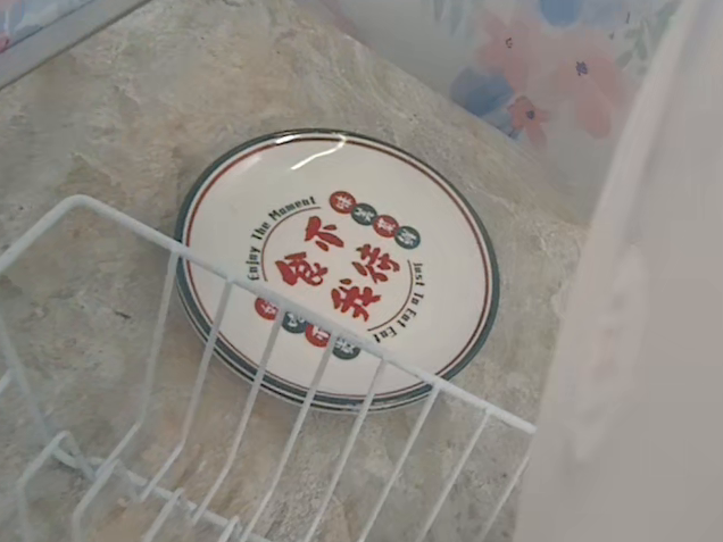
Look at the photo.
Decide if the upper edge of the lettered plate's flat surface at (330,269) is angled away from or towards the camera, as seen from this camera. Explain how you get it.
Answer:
Normal (right, down, forward): [0.19, -0.56, -0.81]
Result: away
